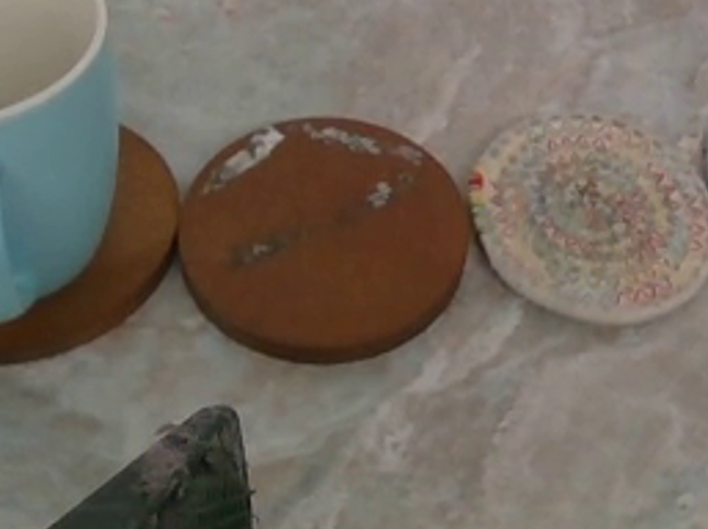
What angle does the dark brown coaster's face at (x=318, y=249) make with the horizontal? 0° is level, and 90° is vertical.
0 degrees
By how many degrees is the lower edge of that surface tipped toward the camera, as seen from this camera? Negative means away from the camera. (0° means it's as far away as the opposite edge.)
36
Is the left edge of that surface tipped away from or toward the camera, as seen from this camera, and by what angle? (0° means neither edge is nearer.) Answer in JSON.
{"direction": "toward", "degrees": 2}
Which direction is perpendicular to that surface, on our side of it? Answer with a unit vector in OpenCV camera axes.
[0.05, -0.58, -0.81]
